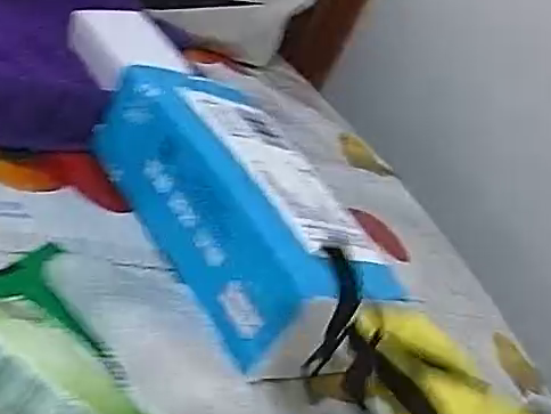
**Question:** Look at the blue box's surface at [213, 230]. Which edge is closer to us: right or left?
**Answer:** right

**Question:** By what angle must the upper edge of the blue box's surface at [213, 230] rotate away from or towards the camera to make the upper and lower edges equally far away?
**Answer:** 0 deg

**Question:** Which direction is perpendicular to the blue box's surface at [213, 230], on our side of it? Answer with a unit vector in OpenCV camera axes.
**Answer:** [-0.66, -0.02, -0.75]

